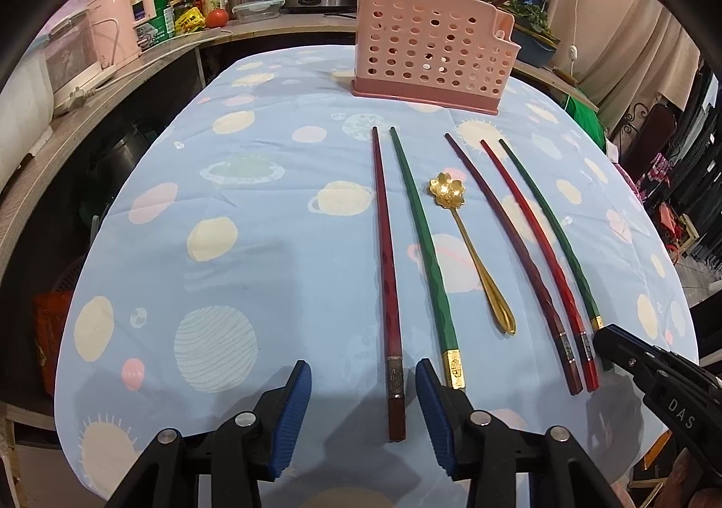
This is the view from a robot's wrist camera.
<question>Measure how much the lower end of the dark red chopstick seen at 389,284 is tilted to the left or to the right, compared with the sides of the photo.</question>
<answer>to the right by 4°</answer>
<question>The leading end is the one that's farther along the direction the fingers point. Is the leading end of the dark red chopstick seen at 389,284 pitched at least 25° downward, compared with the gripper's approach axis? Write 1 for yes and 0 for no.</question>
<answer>0</answer>
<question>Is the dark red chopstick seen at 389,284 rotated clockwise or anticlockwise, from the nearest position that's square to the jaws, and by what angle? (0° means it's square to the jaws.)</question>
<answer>anticlockwise by 2°</answer>
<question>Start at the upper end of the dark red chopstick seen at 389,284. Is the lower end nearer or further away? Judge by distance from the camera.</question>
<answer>nearer</answer>
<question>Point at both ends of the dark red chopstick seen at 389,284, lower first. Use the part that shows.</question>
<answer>398,441 and 374,127</answer>
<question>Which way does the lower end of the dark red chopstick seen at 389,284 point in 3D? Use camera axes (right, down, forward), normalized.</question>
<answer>x=0.02, y=0.83, z=-0.56</answer>
